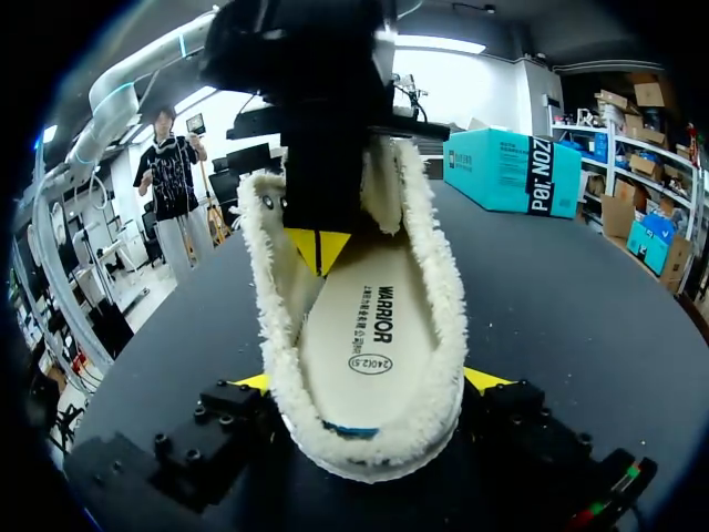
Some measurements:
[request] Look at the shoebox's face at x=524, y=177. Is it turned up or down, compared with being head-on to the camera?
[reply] Down.
